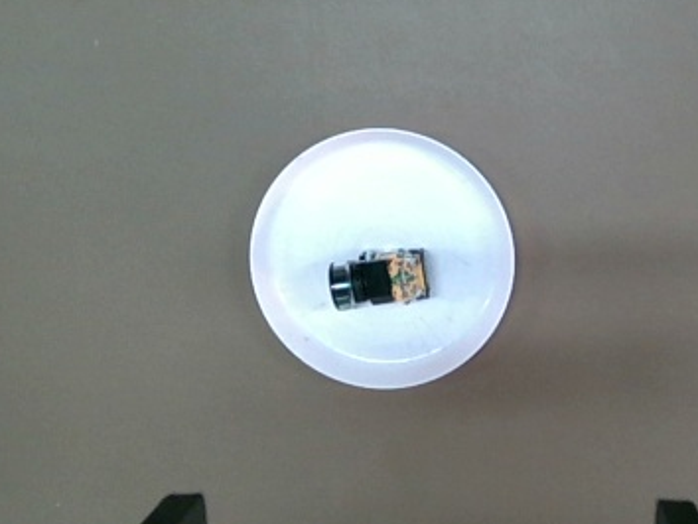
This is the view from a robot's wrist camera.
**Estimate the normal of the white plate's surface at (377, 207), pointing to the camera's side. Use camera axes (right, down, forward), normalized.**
(-0.18, 0.16, -0.97)

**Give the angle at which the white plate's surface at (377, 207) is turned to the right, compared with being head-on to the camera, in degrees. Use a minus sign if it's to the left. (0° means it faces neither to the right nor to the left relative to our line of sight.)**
-8

